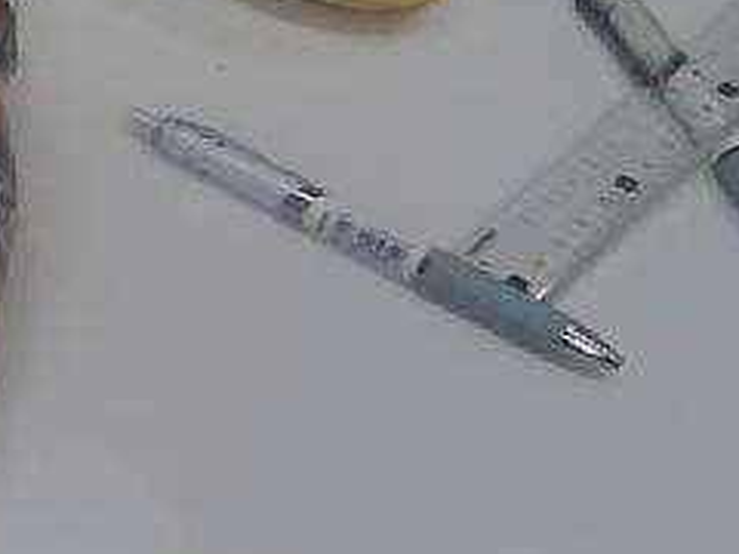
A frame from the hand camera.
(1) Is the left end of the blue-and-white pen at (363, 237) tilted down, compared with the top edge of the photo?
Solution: No.
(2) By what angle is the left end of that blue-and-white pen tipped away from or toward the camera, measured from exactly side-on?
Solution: 6 deg away from the camera.
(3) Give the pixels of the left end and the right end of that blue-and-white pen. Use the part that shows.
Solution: (135, 117) and (616, 370)
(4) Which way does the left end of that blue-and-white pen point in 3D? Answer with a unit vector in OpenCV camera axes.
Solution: x=-0.86, y=-0.50, z=0.09
